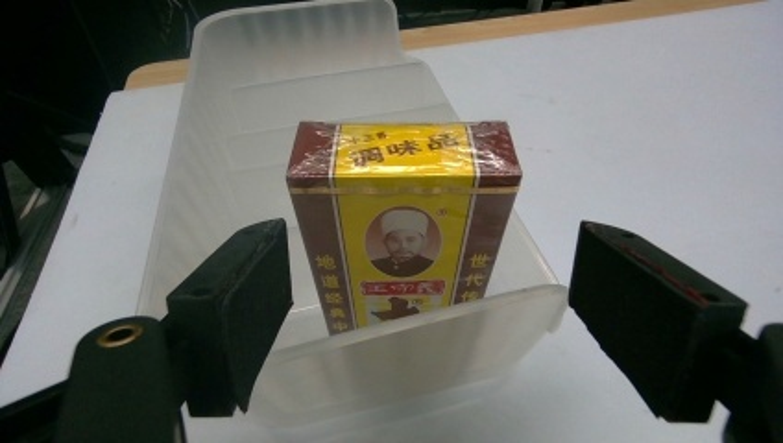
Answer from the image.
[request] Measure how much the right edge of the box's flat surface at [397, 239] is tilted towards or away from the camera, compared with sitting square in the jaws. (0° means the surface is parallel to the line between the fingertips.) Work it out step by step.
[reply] Normal (right, down, forward): [0.01, 0.74, -0.68]
Line between the fingertips: [1.00, 0.00, 0.00]
Result: 1 degree away
